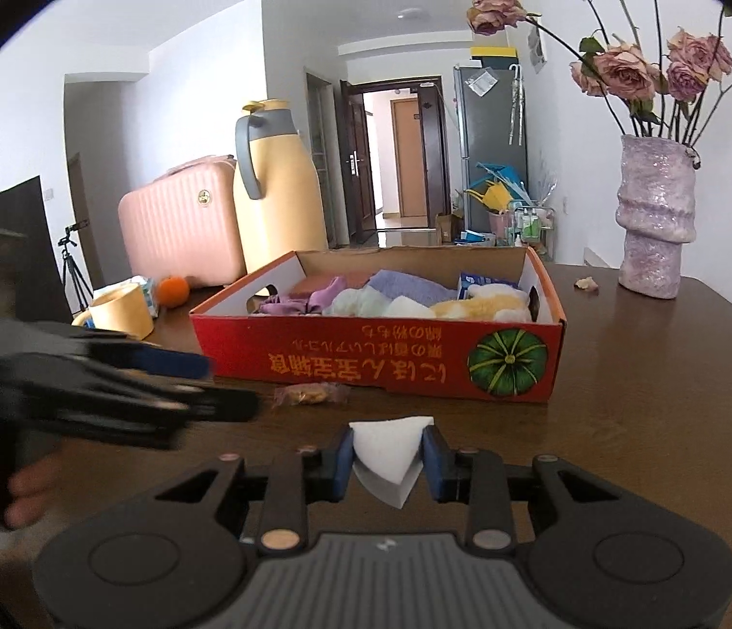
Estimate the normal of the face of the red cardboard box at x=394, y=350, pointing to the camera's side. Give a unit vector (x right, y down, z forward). [-0.29, 0.45, -0.84]
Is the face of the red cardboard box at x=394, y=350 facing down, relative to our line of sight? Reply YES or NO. YES
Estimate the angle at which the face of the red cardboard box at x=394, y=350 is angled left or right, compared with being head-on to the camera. left by 16°
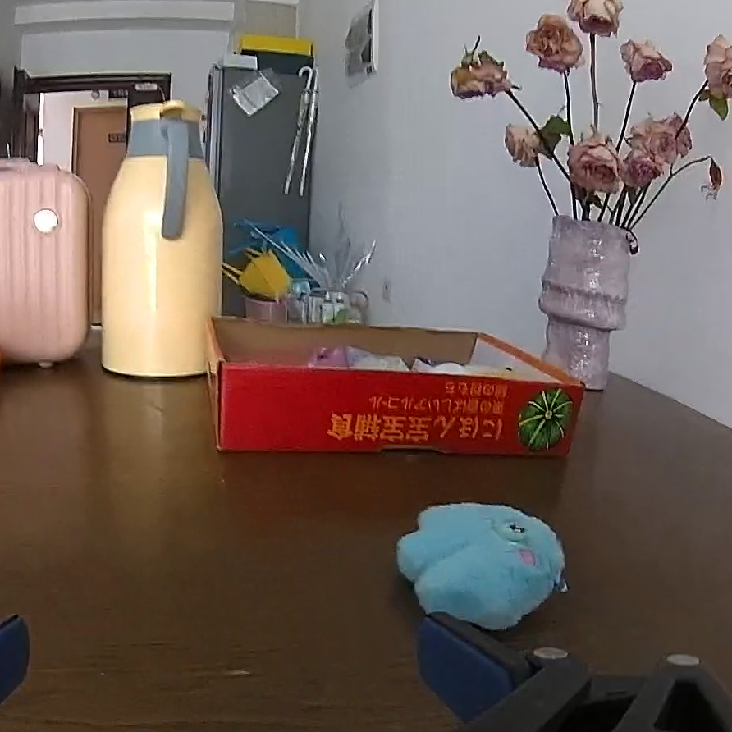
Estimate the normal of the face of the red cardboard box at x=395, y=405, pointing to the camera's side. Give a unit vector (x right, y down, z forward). [0.27, 0.29, -0.92]
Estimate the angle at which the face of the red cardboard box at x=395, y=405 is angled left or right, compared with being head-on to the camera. right by 20°
